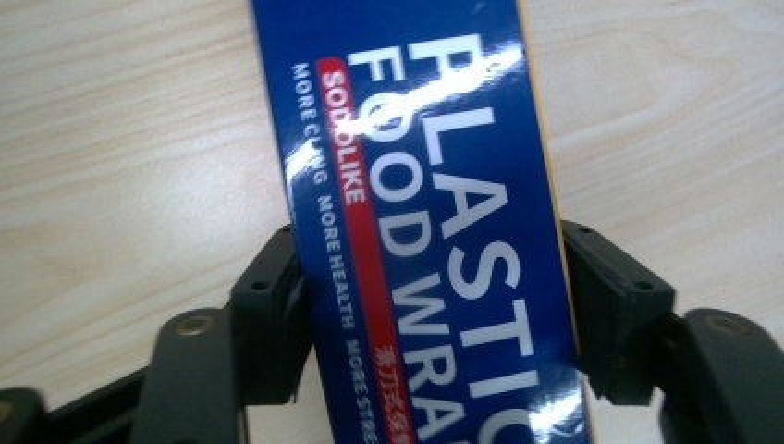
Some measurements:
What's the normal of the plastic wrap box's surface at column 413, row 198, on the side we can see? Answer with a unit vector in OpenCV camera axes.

[0.04, 0.06, -1.00]

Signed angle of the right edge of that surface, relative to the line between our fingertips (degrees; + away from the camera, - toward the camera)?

3

